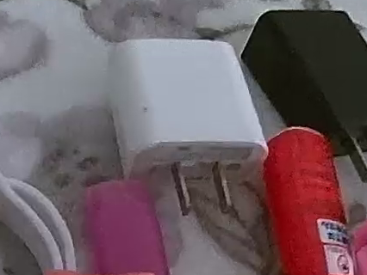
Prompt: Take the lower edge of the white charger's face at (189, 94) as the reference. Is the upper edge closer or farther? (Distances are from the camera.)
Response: Farther

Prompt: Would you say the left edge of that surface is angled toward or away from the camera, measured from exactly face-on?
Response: Toward the camera

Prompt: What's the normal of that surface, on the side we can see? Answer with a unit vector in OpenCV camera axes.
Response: [0.21, -0.56, -0.80]

